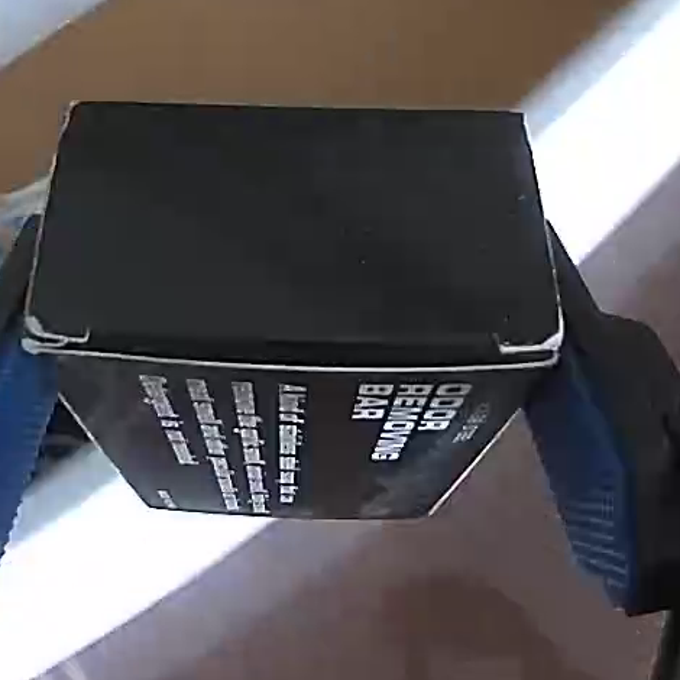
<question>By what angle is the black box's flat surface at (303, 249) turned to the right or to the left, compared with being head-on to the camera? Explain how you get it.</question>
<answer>Normal (right, down, forward): (0.04, -0.43, -0.90)
Result: right by 1°</answer>
